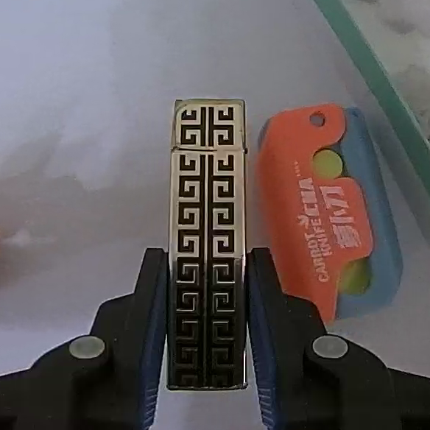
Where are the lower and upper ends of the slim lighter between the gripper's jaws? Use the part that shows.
<205, 392> and <207, 98>
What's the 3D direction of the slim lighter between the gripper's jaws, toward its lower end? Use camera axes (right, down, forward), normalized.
[0.00, 0.99, -0.15]
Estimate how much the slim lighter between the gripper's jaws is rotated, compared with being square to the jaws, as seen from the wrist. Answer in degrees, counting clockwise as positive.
0
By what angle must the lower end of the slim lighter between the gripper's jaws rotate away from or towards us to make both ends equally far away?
turn it away from us by 5 degrees
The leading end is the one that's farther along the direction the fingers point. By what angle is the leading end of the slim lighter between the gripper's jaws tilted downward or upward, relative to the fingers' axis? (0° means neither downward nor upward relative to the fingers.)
upward by 57 degrees
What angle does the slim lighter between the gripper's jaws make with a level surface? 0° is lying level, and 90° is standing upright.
1 degree
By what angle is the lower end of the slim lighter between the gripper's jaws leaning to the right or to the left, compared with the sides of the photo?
0 degrees
